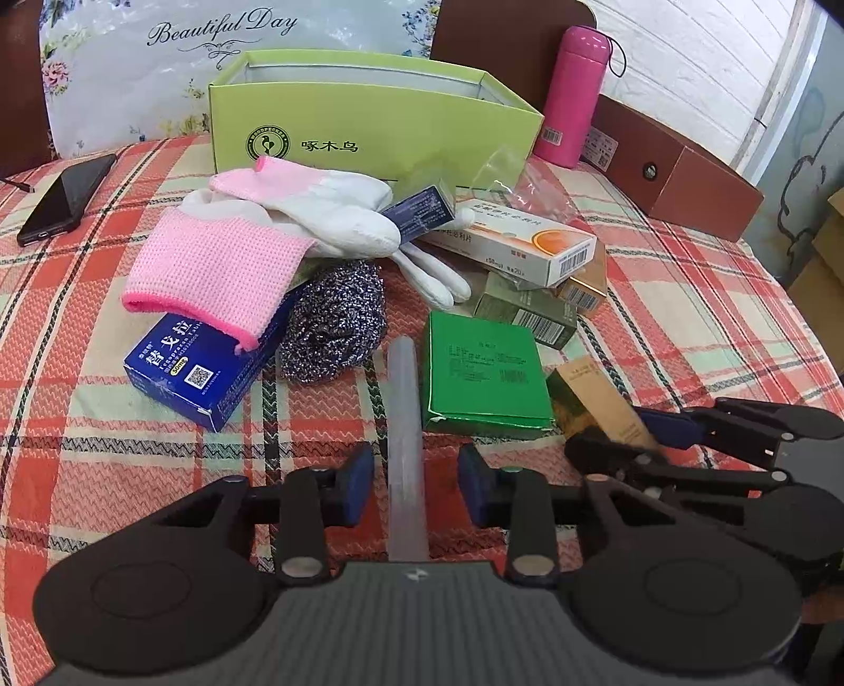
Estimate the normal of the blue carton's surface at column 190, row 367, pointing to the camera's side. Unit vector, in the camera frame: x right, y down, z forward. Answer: [0.23, -0.66, -0.72]
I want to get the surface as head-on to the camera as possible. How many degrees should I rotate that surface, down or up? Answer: turn it 39 degrees down
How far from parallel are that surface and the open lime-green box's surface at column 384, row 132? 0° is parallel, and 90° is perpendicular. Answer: 85 degrees
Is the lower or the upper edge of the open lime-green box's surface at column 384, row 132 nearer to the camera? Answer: upper
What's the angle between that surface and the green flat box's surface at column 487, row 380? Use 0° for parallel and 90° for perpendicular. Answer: 89 degrees
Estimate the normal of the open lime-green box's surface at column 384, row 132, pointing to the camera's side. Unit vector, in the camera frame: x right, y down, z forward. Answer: [0.18, 0.80, -0.56]
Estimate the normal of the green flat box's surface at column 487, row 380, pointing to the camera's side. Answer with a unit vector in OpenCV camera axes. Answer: [0.25, -0.60, -0.76]
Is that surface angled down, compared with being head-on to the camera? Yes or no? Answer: no
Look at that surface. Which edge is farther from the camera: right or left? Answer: right
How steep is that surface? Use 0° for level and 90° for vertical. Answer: 3 degrees
